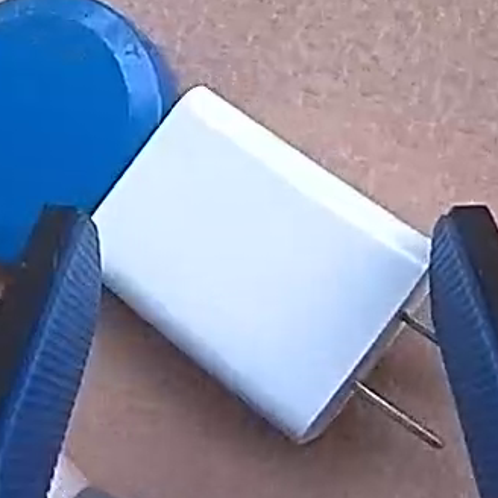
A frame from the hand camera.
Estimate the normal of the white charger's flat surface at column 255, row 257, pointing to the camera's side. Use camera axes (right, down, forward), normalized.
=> x=-0.31, y=-0.09, z=-0.95
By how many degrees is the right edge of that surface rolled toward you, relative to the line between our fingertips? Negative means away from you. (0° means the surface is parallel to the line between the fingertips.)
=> 17
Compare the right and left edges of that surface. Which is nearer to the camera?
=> Right
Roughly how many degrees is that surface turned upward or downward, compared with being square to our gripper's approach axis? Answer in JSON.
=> {"direction": "up", "degrees": 36}
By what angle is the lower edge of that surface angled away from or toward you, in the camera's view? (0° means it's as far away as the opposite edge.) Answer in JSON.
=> {"direction": "toward", "degrees": 5}
